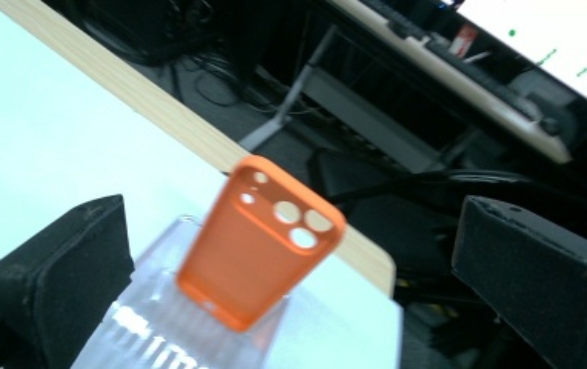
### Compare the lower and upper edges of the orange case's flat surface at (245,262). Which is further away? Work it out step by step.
Normal (right, down, forward): (-0.30, 0.45, -0.84)
Result: lower

